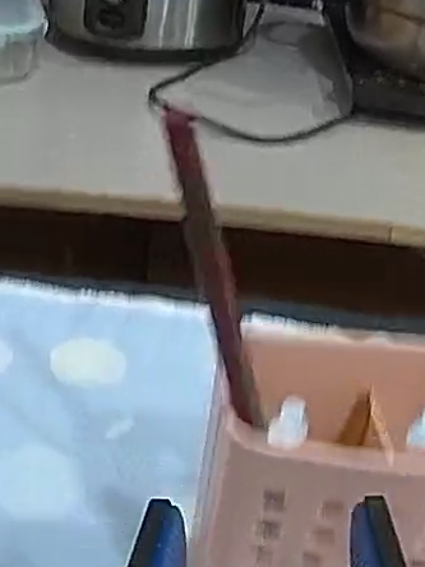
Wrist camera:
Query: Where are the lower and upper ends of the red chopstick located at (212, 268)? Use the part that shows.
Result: (252, 431) and (174, 104)
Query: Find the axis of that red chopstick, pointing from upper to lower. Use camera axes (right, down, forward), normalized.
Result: x=0.20, y=0.83, z=0.51
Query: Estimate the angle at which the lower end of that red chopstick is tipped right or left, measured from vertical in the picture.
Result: 14° right
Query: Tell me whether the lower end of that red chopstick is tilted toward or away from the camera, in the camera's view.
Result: away
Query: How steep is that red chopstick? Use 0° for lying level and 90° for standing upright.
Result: 71°
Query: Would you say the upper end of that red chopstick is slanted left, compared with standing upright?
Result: yes
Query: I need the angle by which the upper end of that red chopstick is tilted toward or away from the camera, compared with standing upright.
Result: 2° away
